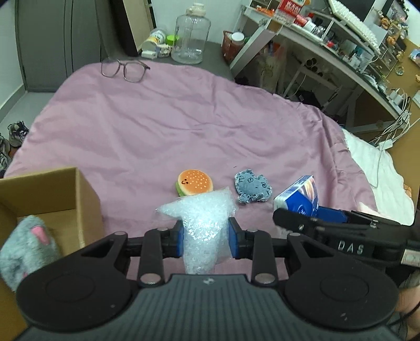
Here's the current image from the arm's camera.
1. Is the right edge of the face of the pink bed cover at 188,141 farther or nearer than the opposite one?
Farther
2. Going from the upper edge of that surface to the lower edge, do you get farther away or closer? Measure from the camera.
Closer
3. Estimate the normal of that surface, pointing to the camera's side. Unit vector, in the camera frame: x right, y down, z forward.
(0.27, -0.54, -0.80)
